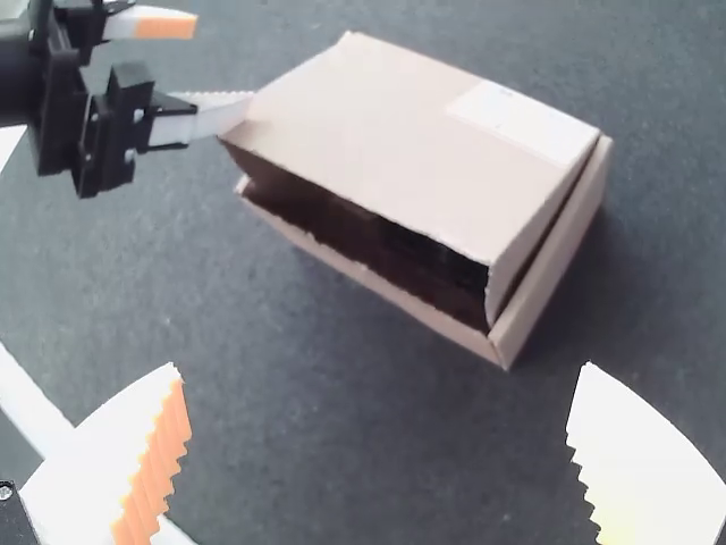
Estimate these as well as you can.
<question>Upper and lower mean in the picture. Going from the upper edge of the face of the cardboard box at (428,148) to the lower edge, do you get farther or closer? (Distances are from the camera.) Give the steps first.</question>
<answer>Normal (right, down, forward): (-0.08, -0.56, -0.83)
Result: closer</answer>
